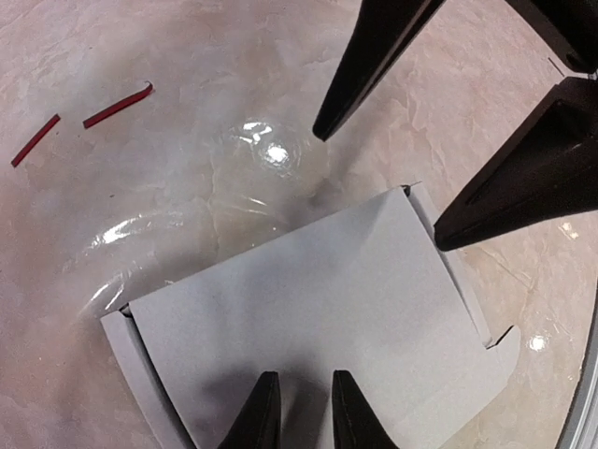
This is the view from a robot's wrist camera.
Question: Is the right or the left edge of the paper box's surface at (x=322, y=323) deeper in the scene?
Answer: right

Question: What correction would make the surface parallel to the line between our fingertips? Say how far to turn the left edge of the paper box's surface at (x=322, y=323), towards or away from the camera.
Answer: turn it away from the camera by 9°

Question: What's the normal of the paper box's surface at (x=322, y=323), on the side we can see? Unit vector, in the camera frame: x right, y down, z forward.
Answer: x=0.15, y=-0.26, z=-0.95

